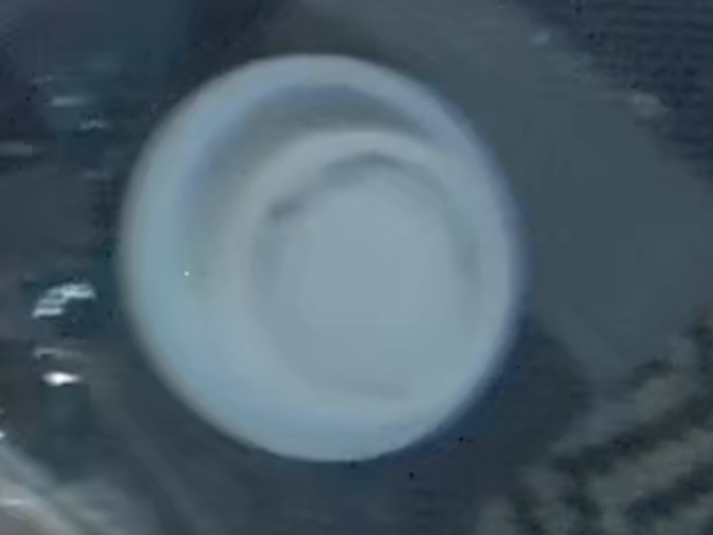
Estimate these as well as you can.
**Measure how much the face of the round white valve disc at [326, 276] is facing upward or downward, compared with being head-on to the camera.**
4° downward.

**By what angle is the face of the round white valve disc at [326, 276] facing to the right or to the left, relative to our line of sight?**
33° to the right.

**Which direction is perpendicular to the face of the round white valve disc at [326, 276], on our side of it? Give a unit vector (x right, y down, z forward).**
x=0.56, y=0.06, z=-0.83

